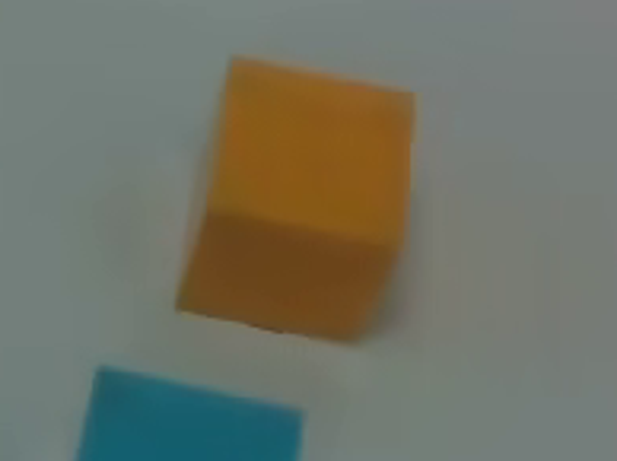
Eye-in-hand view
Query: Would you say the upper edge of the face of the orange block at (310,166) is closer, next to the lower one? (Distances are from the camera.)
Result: No.
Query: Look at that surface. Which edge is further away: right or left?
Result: Right.
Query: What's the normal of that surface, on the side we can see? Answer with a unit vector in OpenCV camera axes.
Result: x=0.29, y=-0.53, z=-0.80
